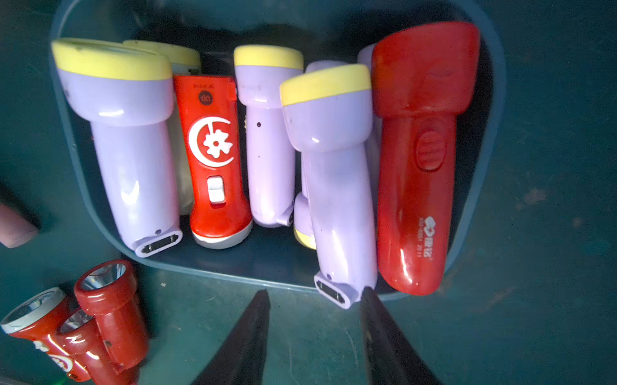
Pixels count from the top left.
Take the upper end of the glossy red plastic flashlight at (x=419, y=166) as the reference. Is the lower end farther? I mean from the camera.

yes

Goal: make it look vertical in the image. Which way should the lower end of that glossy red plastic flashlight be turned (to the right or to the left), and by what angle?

turn it to the right by 3 degrees

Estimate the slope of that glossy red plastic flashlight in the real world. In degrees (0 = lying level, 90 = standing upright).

2 degrees

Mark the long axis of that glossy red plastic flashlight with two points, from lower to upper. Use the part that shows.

(x=412, y=294) and (x=428, y=24)

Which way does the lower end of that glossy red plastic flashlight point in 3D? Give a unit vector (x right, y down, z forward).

x=0.07, y=0.96, z=0.29

